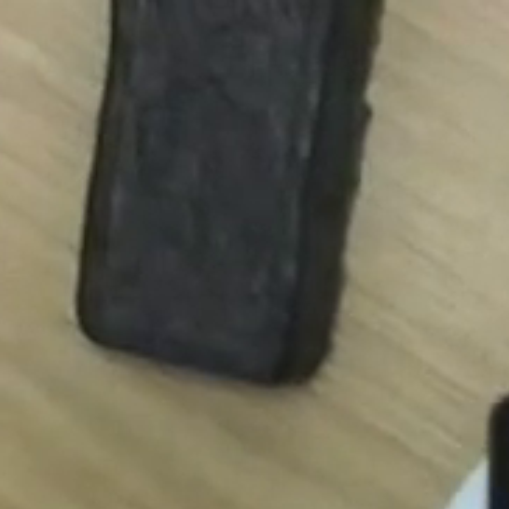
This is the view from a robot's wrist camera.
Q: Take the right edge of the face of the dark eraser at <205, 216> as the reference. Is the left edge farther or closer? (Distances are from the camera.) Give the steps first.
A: Normal (right, down, forward): (-0.33, 0.00, -0.95)
Result: farther
